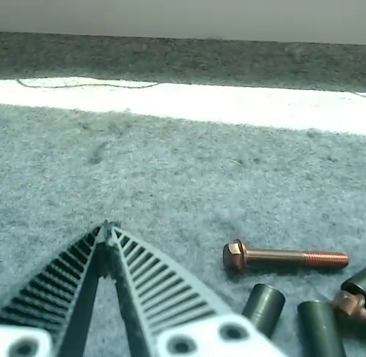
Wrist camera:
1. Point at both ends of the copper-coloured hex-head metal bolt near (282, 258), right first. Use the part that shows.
(348, 261) and (223, 255)
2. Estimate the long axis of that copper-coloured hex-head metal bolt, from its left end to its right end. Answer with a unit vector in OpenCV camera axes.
(0.98, 0.06, 0.20)
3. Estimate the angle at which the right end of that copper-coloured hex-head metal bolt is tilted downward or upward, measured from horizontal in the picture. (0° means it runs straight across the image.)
down by 3 degrees
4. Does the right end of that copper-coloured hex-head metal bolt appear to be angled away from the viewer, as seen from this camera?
yes
